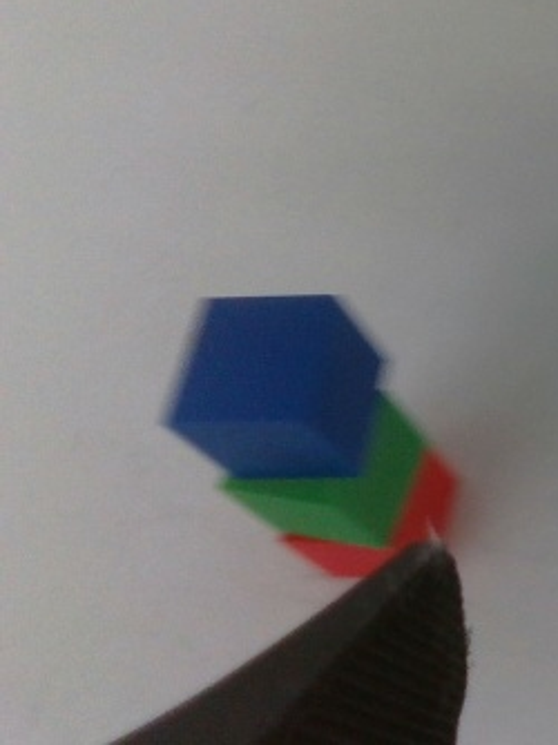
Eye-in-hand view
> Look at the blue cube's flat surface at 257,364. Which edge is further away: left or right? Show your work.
Normal (right, down, forward): (-0.45, -0.45, -0.77)
Result: The left edge
